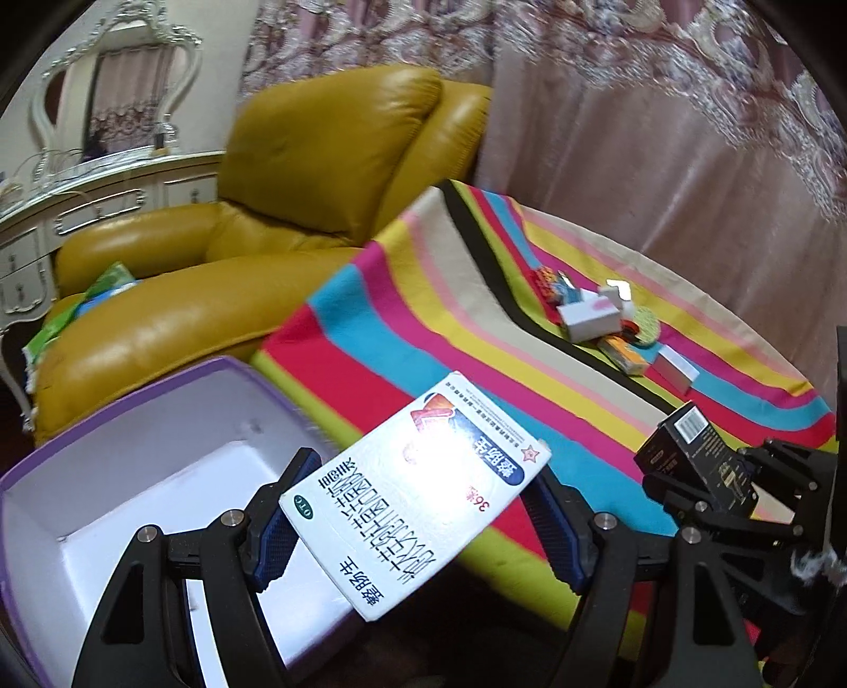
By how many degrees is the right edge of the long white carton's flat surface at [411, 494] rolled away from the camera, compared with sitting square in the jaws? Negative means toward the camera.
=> 0
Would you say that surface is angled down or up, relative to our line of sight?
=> up
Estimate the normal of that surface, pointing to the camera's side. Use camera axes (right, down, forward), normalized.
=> (0.02, -0.66, -0.75)
